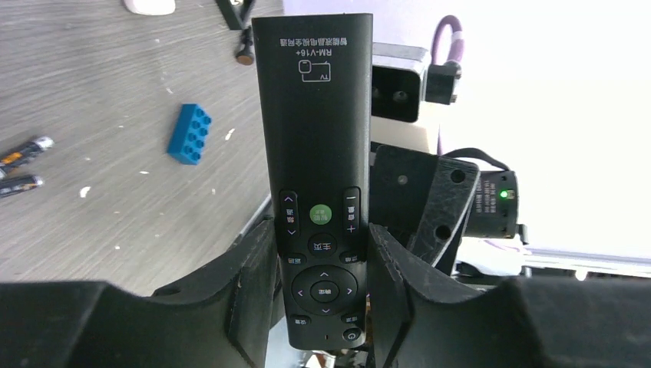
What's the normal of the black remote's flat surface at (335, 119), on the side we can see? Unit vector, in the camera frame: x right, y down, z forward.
(0.00, 0.45, -0.89)
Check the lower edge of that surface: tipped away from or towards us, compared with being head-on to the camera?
away
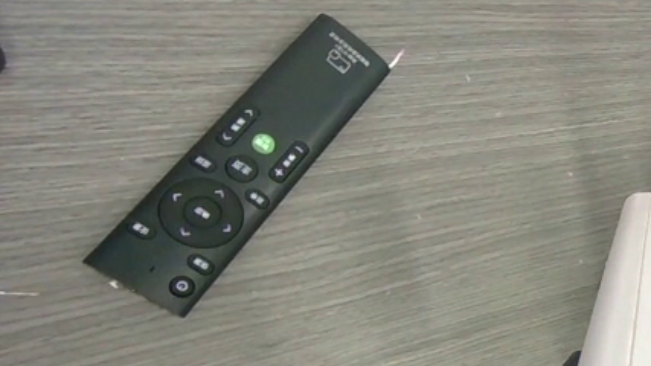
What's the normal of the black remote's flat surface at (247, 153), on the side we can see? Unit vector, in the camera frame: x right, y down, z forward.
(0.20, -0.24, -0.95)
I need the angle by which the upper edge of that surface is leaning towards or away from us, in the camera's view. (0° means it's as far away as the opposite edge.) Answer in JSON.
{"direction": "away", "degrees": 16}
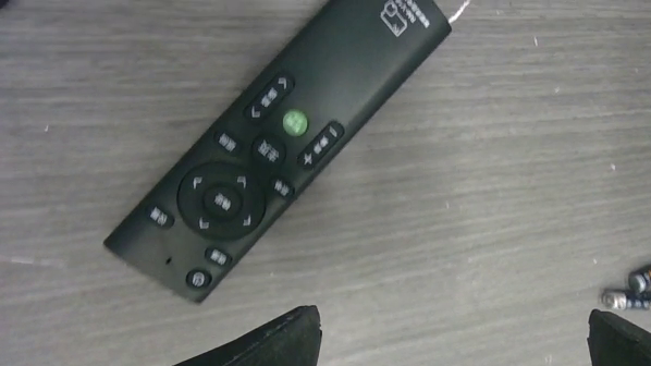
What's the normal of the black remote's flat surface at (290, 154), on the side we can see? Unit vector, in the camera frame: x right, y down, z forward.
(0.11, 0.12, -0.99)
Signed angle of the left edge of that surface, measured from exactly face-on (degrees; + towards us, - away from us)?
2
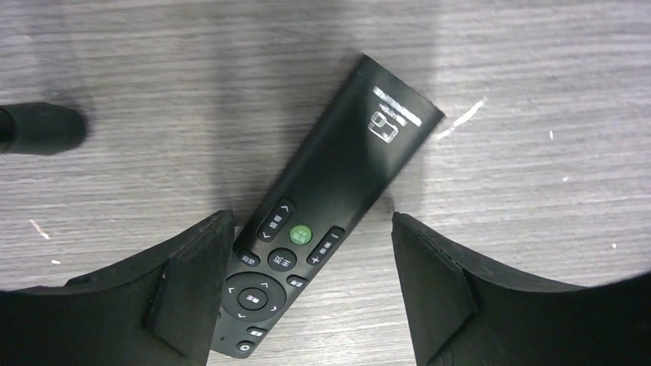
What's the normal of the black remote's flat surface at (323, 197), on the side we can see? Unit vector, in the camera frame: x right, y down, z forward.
(0.05, 0.37, -0.93)
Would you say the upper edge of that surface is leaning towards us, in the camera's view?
yep
